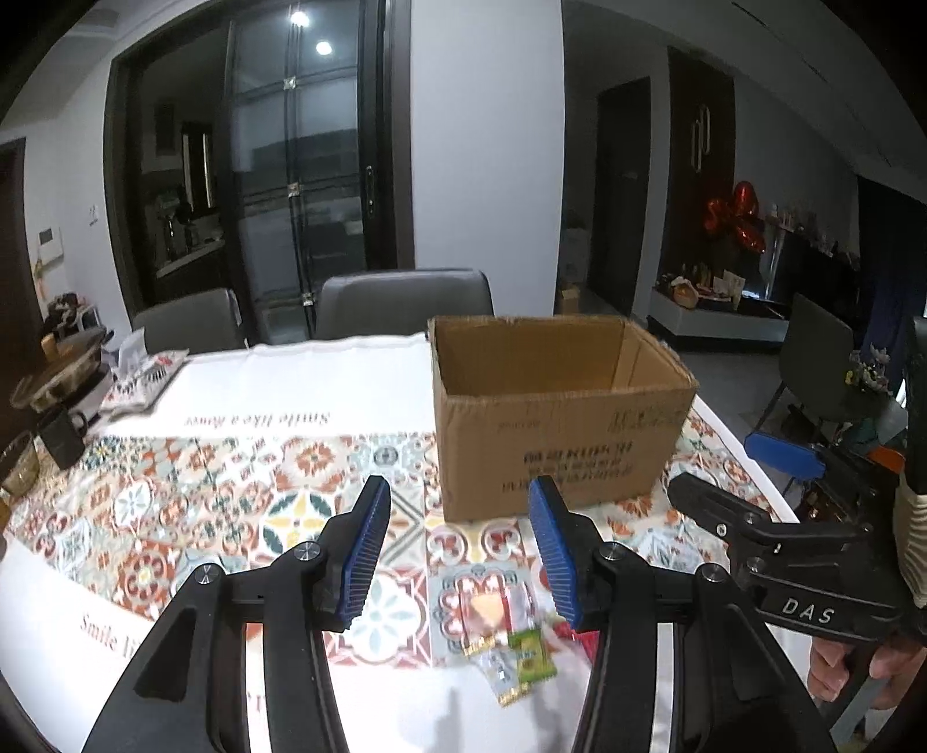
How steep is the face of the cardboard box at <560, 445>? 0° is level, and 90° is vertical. 88 degrees
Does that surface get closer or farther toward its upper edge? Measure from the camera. Closer
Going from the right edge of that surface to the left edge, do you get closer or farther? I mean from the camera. Closer
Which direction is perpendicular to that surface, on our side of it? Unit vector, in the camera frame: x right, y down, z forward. [0.10, 0.54, -0.83]
